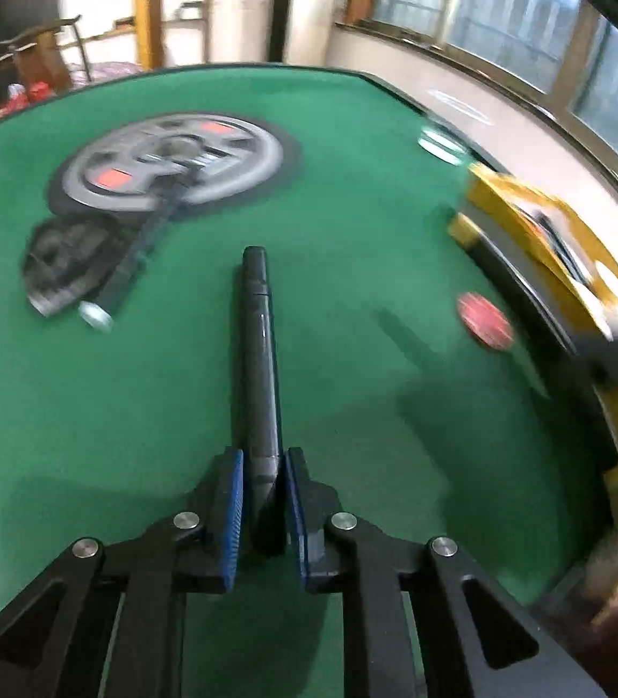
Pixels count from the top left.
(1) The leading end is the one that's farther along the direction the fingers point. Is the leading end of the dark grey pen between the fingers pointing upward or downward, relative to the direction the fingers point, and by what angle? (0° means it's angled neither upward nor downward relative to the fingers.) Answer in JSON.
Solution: {"direction": "up", "degrees": 46}
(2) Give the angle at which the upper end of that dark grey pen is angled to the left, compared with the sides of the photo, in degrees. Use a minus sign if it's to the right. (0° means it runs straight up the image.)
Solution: 2
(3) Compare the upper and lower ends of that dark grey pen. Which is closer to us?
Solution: lower
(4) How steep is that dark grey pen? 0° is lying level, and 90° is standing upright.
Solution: 2°
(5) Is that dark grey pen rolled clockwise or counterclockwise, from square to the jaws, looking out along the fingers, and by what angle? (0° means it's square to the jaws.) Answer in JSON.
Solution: {"direction": "CCW", "degrees": 3}
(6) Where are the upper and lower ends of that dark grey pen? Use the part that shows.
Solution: (255, 245) and (268, 556)
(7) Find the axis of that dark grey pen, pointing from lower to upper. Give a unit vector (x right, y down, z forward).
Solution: [-0.11, -0.85, 0.52]
